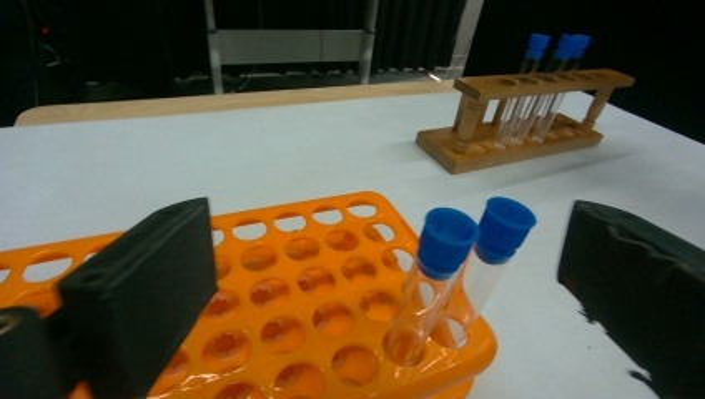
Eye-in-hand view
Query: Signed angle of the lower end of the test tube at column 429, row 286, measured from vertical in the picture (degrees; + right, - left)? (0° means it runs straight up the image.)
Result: -22
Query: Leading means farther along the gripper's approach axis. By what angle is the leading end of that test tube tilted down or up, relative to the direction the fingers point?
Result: 69° down
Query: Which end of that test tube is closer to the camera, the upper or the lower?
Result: The upper end
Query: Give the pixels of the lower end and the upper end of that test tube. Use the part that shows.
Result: column 397, row 364 and column 459, row 211
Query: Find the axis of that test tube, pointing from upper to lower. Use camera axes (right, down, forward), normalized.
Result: (-0.12, 0.77, 0.62)
